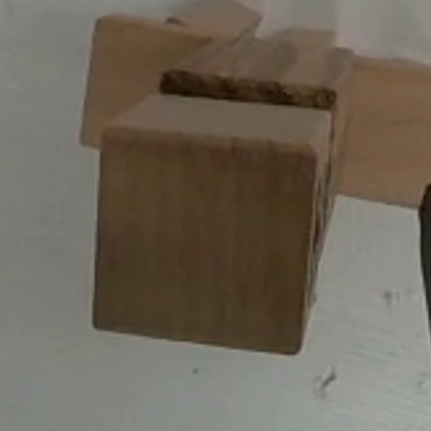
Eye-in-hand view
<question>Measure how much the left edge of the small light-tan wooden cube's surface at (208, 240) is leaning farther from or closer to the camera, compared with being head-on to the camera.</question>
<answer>5° farther</answer>
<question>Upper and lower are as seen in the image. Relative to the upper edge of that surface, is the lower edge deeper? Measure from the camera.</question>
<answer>Yes</answer>
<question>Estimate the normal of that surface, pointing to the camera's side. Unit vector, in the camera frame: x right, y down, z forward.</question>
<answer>x=-0.08, y=0.32, z=-0.94</answer>
